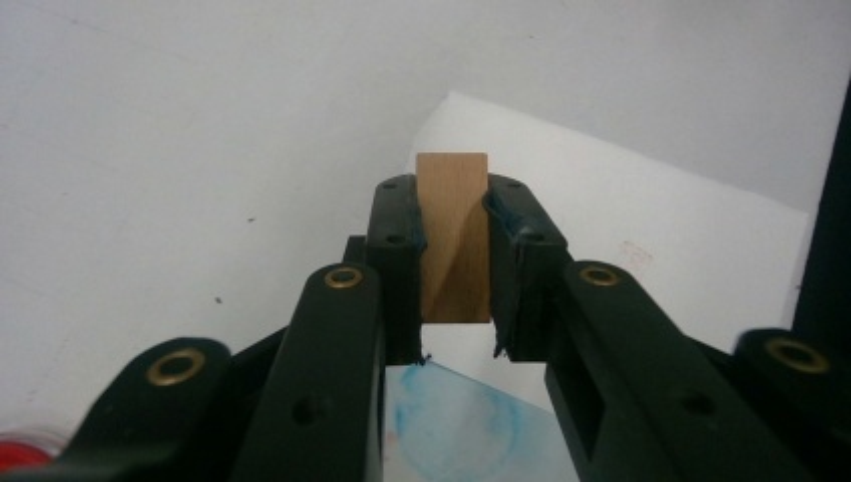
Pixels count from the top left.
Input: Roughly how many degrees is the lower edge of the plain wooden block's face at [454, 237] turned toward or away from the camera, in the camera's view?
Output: Away by 3°
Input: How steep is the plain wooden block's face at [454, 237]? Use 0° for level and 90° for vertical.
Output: 17°
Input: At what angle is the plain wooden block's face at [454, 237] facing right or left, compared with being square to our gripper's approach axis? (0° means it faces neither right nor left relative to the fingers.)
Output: Right by 2°
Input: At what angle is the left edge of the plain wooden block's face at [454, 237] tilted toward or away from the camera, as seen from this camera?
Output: Toward by 6°
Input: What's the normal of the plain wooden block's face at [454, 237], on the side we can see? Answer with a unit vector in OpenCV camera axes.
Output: (0.03, 0.06, -1.00)
